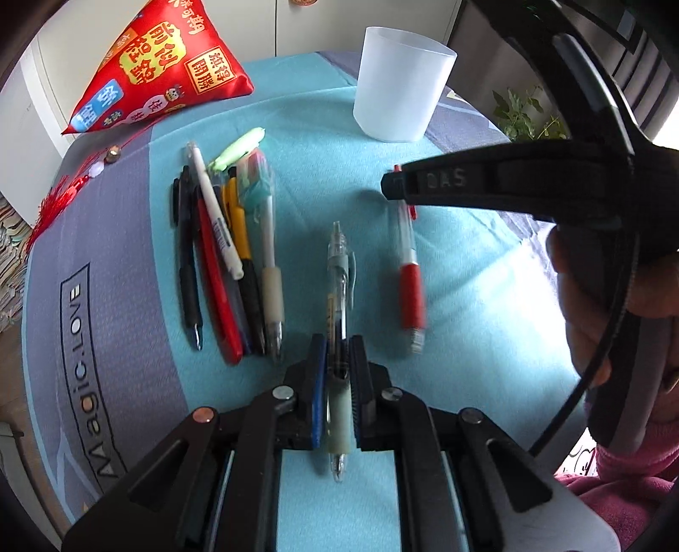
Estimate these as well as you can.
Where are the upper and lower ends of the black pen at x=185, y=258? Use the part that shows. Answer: x=183, y=165 and x=199, y=350
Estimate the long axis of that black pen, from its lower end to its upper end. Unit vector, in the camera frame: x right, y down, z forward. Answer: (-0.36, -0.86, 0.35)
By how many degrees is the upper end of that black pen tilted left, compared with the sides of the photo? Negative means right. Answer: 5
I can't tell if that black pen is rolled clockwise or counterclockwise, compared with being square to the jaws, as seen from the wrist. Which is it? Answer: counterclockwise
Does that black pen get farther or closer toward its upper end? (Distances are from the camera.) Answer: farther
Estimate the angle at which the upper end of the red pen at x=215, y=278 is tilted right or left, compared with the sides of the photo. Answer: left by 13°
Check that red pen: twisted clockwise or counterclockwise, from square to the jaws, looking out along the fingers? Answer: counterclockwise
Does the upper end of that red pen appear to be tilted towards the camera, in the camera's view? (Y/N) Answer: N
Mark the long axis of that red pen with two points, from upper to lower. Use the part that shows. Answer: x=200, y=192 and x=239, y=363
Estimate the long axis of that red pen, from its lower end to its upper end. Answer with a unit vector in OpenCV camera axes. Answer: (-0.39, -0.87, 0.31)
